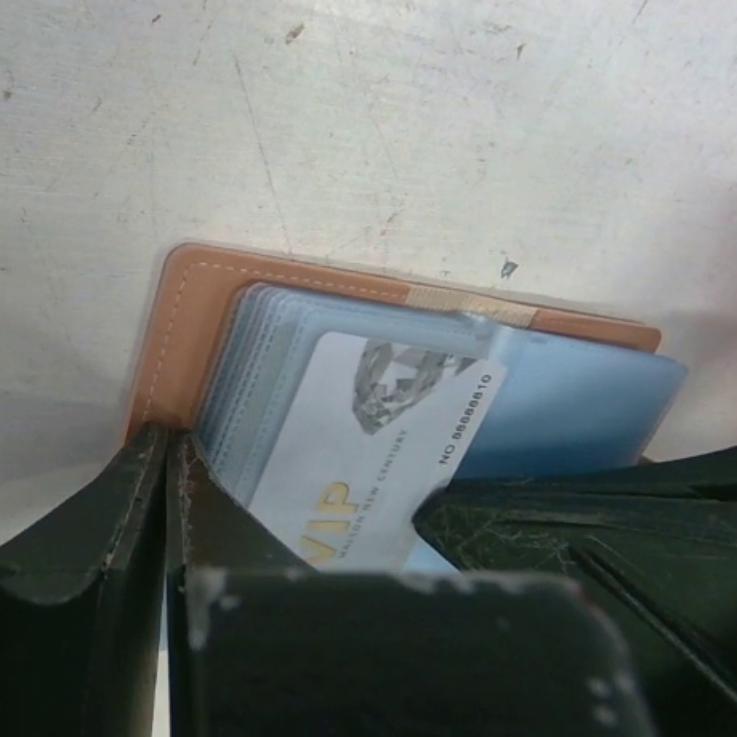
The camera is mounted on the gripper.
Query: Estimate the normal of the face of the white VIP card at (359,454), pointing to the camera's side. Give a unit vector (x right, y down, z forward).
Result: (0.48, 0.50, -0.72)
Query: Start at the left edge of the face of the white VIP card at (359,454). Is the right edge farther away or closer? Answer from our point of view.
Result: Farther away
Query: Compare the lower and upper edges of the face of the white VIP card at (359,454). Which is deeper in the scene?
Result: The lower edge
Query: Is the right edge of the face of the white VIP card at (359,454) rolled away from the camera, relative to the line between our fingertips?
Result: Yes
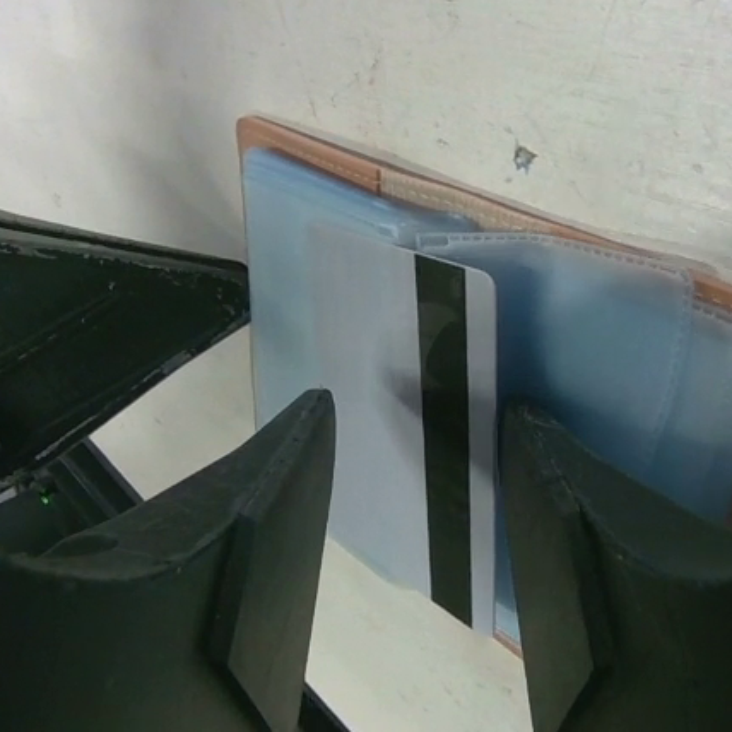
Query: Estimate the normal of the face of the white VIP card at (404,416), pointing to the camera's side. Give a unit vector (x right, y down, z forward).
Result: (-0.75, 0.32, -0.58)
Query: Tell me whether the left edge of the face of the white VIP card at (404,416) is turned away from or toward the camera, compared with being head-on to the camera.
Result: Away from the camera
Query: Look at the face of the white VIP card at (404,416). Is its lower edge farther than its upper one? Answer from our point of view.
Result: Yes
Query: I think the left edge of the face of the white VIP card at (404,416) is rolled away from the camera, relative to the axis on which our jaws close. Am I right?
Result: Yes
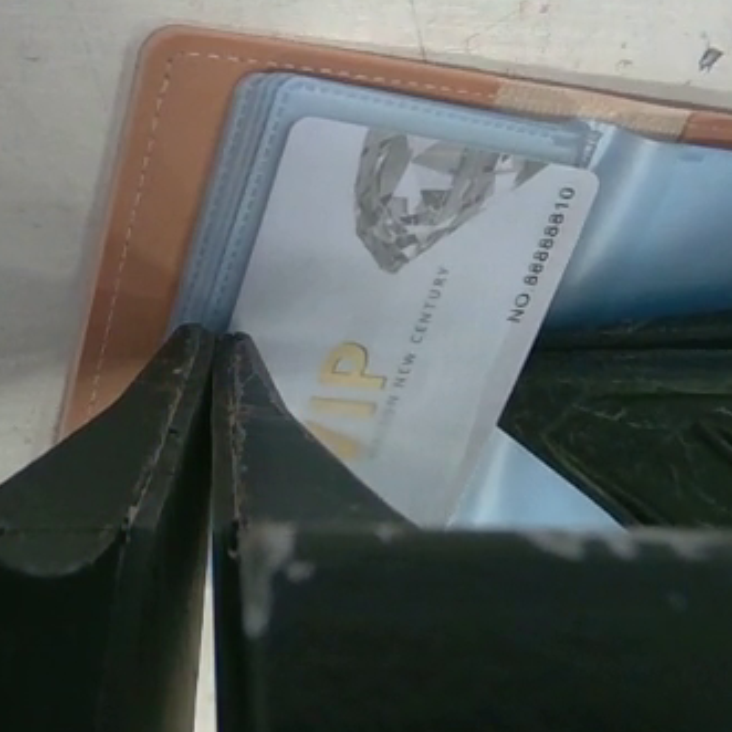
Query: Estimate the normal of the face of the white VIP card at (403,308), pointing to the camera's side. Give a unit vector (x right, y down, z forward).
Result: (0.32, 0.52, -0.79)
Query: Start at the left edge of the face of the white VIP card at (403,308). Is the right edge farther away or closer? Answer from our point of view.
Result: Farther away
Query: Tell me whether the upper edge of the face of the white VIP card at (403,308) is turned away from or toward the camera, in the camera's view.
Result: Toward the camera
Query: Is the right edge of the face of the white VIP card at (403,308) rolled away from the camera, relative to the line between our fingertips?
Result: Yes
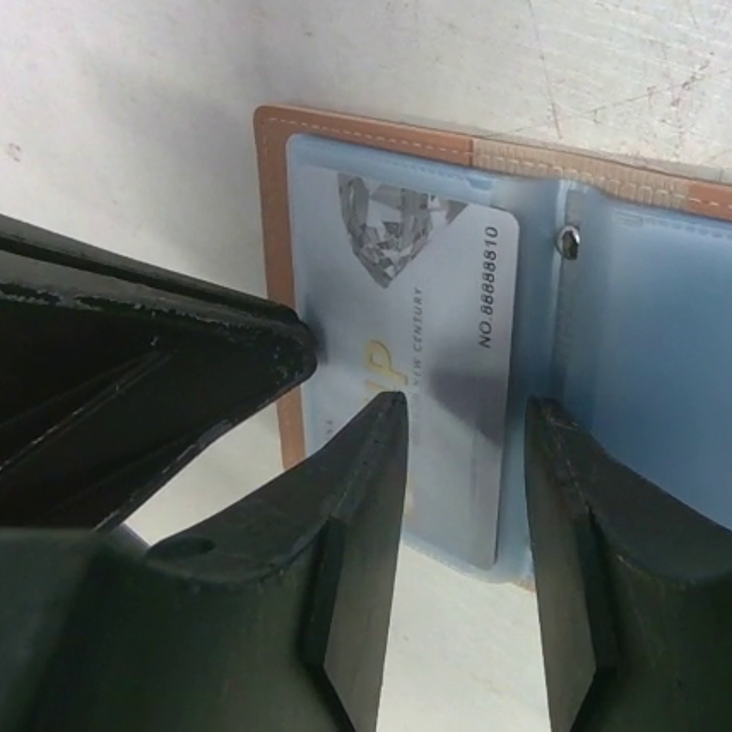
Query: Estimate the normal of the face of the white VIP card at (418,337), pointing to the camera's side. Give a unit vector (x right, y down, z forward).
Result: (-0.68, 0.37, -0.64)
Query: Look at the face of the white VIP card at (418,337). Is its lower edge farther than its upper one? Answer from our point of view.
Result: Yes
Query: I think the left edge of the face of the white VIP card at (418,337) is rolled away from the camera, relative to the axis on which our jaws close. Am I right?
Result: Yes
